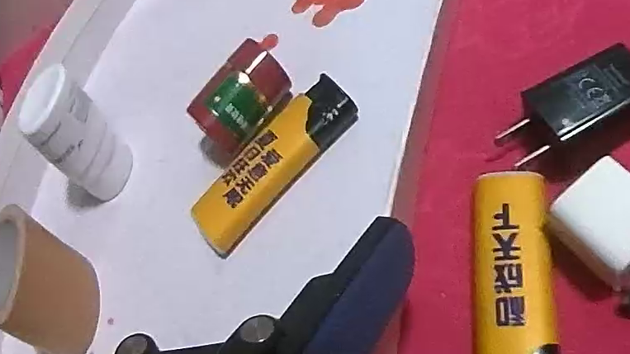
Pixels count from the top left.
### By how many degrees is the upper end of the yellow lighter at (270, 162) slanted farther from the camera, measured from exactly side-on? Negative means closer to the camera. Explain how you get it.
Ends: upper (342, 88); lower (204, 238)
Axis, lower to upper (right, down, forward): (0.70, -0.71, 0.07)
Result: 1

